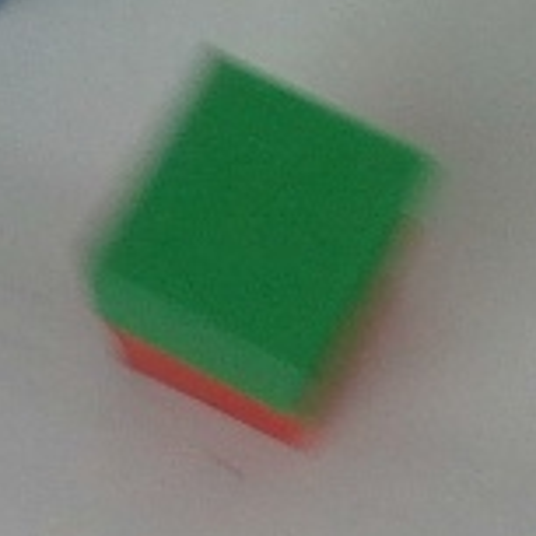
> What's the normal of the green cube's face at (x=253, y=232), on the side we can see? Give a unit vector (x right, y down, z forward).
[0.01, -0.15, -0.99]
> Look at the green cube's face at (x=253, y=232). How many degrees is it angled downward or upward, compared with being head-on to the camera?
upward by 10 degrees
